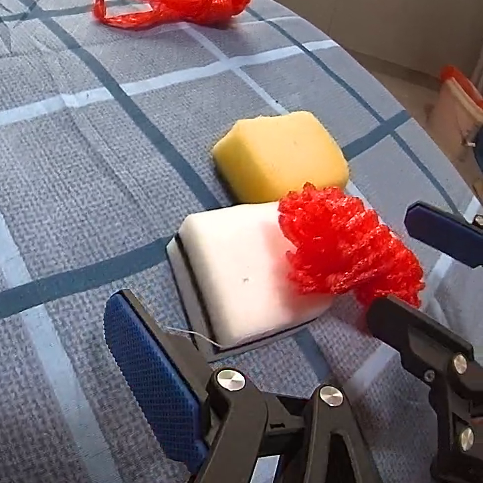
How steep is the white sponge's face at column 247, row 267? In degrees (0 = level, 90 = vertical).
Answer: 1°
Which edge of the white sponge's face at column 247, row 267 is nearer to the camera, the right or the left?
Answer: The left edge
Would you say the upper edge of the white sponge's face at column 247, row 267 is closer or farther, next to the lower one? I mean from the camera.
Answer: Farther
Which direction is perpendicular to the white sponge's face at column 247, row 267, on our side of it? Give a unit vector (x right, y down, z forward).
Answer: (0.42, -0.55, -0.73)
